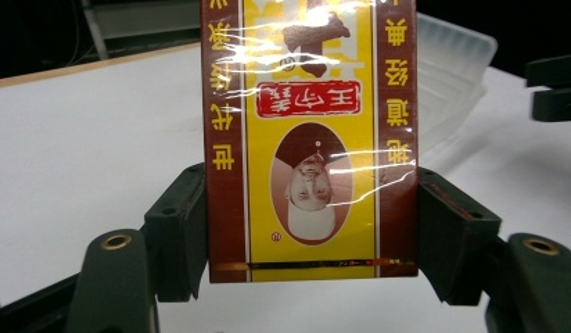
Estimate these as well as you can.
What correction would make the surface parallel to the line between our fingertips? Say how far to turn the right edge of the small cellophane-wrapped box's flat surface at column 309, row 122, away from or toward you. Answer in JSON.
{"turn": "none", "degrees": 0}

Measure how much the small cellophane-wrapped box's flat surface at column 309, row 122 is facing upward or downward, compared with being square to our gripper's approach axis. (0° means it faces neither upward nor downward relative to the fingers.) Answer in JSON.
{"direction": "up", "degrees": 10}

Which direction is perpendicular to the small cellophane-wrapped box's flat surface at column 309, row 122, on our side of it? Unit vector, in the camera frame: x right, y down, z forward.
(0.04, 0.13, -0.99)

